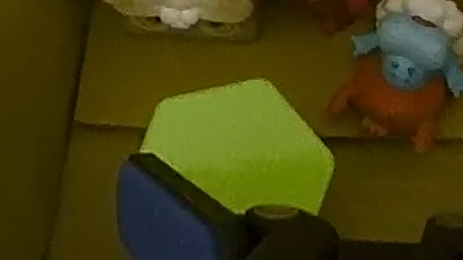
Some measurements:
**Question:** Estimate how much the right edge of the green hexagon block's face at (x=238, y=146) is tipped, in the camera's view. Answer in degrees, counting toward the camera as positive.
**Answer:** -2

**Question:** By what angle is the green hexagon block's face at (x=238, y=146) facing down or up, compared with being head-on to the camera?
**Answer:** 9° up

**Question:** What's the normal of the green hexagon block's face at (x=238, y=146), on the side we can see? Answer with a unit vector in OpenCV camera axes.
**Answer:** x=0.02, y=-0.18, z=-0.98

